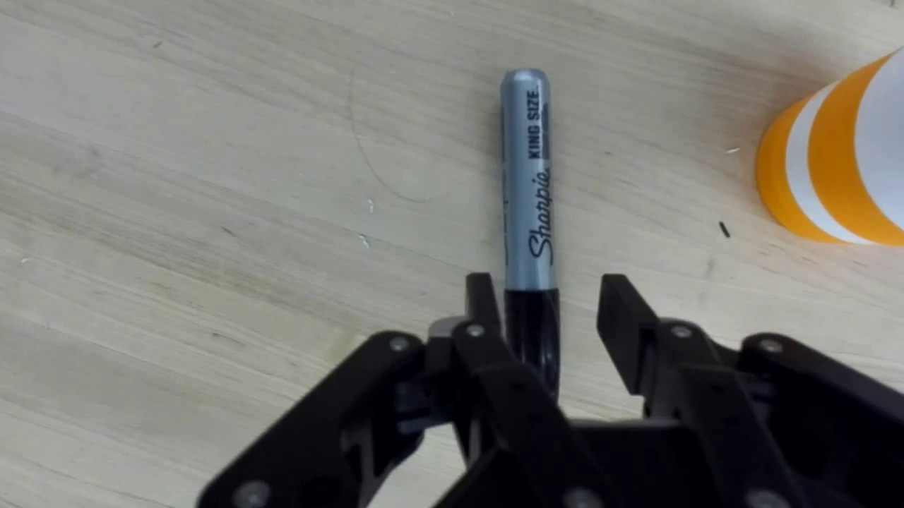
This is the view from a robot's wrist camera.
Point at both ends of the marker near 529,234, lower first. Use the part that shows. 534,396 and 524,68
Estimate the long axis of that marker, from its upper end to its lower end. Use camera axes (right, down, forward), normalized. (0.03, 1.00, -0.03)
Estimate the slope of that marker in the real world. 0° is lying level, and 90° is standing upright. 2 degrees
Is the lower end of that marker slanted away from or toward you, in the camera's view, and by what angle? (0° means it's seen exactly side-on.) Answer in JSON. {"direction": "toward", "degrees": 4}
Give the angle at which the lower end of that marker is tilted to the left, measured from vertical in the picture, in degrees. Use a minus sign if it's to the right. -2
